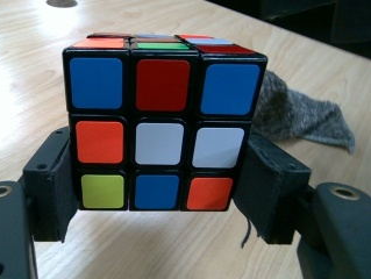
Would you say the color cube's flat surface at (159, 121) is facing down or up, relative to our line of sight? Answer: down
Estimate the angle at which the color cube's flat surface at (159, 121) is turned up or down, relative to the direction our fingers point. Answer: down by 8 degrees
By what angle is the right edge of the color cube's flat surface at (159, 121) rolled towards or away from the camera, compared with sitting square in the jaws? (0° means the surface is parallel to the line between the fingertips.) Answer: 0 degrees
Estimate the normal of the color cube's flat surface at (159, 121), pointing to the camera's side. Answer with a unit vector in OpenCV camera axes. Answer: x=0.20, y=0.43, z=-0.88
